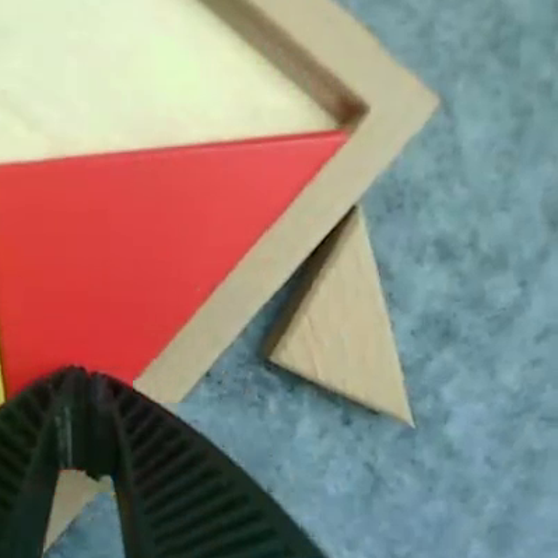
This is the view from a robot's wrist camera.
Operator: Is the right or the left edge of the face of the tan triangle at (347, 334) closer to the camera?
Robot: Left
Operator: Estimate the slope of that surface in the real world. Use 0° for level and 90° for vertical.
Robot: 2 degrees
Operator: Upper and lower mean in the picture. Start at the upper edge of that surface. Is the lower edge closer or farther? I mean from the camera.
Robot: Farther
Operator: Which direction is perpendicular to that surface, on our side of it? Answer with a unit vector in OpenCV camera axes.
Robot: (0.30, 0.21, -0.93)
